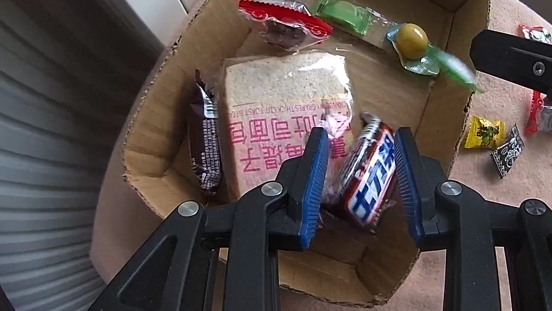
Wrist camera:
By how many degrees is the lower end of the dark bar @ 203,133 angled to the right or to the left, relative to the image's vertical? Right by 5°.
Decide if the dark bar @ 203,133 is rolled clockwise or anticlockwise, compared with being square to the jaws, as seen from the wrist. Anticlockwise.
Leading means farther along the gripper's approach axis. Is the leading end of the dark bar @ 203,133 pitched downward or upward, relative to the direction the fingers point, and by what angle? Up by 58°.
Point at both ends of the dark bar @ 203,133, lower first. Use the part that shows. 211,196 and 200,70
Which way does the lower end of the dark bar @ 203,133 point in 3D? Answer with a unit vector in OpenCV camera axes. x=0.12, y=0.99, z=0.00
